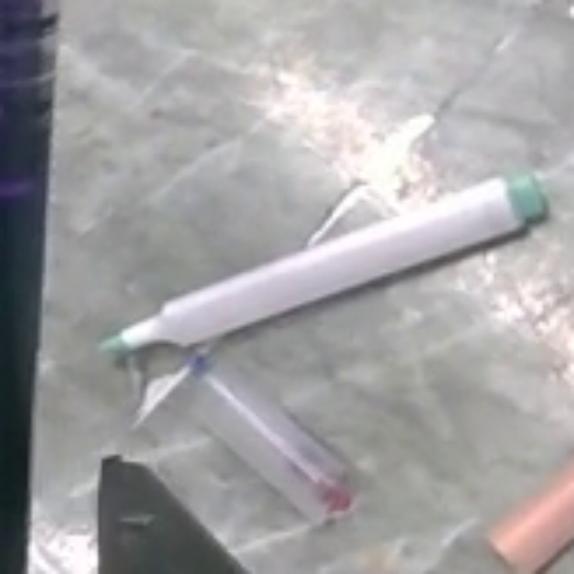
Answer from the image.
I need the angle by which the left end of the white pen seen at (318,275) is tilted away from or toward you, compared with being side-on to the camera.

away by 10°

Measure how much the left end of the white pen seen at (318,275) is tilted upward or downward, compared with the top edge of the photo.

down by 20°

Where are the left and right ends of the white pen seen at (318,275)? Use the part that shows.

(106,352) and (545,192)

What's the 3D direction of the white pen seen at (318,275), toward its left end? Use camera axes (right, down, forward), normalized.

[-0.92, 0.34, 0.19]

